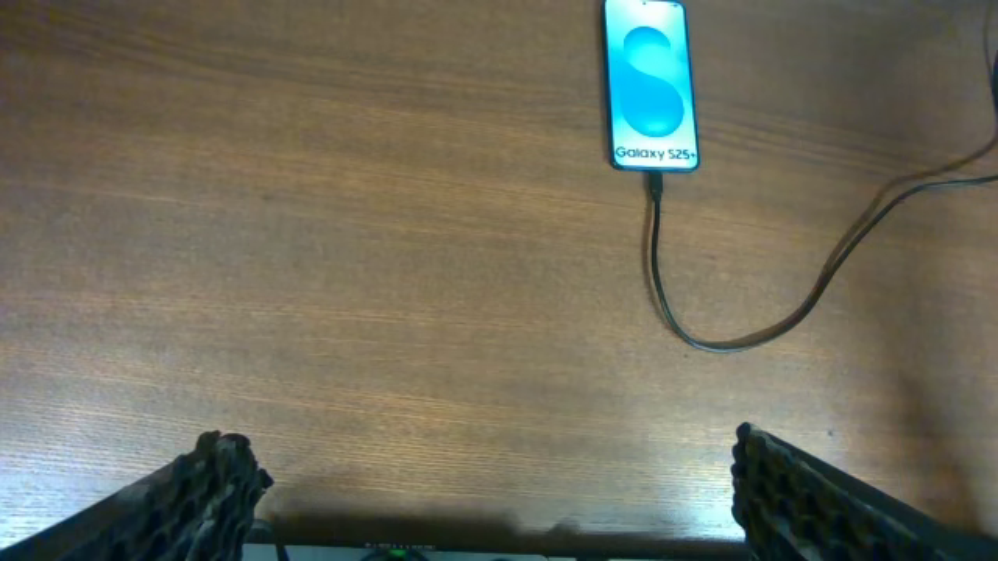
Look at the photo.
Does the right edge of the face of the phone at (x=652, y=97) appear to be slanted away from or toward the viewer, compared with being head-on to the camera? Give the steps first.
Normal (right, down, forward): x=0.10, y=-0.18, z=-0.98
Result: Away from the viewer
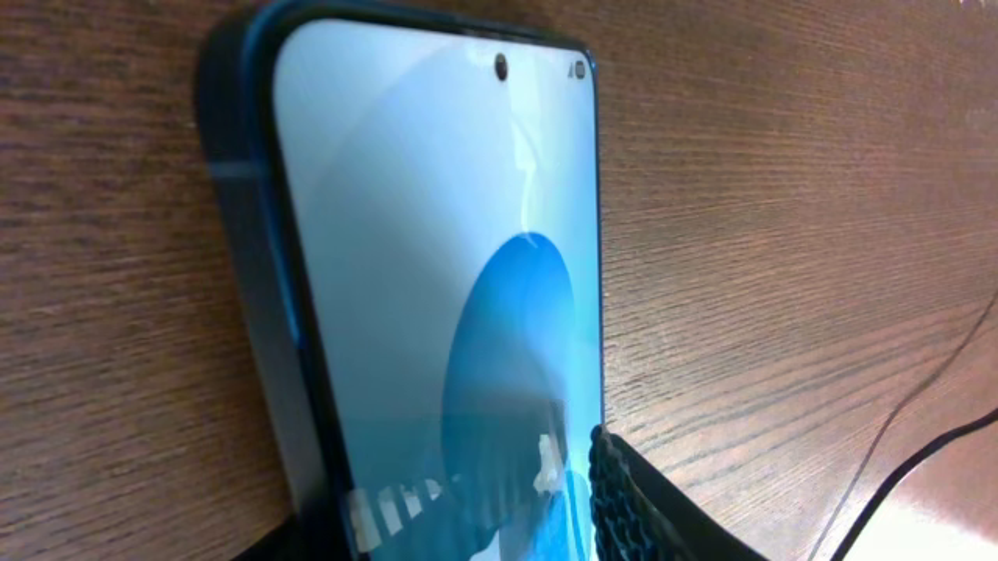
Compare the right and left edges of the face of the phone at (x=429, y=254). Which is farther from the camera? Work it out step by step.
Normal (right, down, forward): x=0.63, y=0.15, z=-0.76
Result: The right edge
